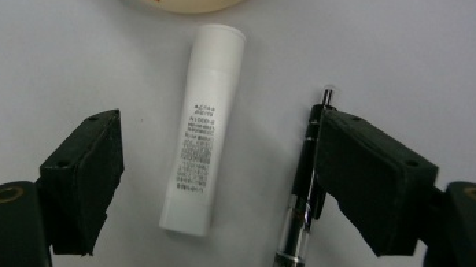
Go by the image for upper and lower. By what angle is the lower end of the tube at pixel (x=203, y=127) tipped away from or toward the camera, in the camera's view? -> Toward by 10 deg.
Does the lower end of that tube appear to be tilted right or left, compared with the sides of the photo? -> Left.
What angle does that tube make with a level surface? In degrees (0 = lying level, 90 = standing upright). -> 1 deg.
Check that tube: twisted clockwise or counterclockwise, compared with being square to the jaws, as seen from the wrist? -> Clockwise.
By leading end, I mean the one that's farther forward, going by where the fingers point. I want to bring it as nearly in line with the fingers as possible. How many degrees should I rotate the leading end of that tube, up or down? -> Turn it down by 60 deg.
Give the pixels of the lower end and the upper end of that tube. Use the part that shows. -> (x=182, y=232) and (x=224, y=25)
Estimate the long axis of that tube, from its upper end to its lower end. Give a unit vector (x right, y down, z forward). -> (-0.17, 0.97, -0.16)
